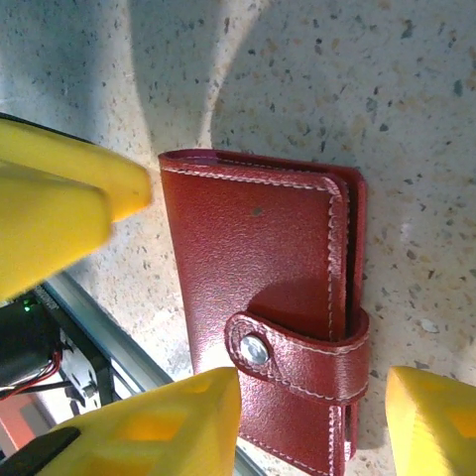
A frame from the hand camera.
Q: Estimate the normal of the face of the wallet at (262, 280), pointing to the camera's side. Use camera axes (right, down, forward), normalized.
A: x=-0.65, y=0.33, z=-0.69
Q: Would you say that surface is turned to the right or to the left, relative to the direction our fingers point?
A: to the left
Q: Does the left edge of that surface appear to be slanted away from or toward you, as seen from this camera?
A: away from me
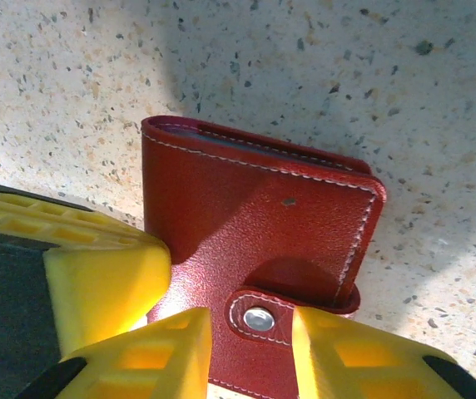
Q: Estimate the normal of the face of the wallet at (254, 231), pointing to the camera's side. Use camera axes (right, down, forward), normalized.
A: x=-0.28, y=0.39, z=-0.87
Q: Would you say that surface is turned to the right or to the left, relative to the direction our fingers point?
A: to the left
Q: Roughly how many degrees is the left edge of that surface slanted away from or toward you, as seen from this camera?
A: 16° away from me
